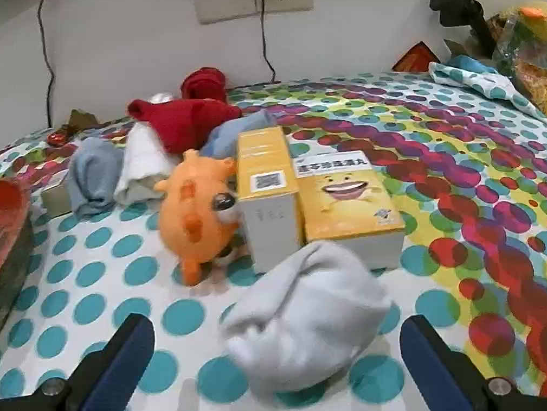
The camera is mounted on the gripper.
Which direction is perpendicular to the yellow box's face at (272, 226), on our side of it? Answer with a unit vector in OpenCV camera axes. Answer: x=0.07, y=0.51, z=-0.86
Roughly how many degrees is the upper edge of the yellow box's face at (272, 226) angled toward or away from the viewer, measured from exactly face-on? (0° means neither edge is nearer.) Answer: Toward by 34°.
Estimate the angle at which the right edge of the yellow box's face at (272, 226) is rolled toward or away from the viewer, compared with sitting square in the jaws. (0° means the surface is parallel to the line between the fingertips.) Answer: Away by 4°.
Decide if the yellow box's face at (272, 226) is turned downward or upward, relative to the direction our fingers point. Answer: Down.
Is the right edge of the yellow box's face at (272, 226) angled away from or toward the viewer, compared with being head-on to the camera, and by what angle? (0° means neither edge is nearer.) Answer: Away by 5°.
